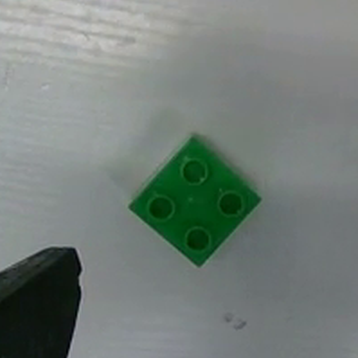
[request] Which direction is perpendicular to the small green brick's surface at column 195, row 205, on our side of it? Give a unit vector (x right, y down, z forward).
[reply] x=0.03, y=0.14, z=-0.99
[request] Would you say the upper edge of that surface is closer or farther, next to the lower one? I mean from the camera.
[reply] Closer
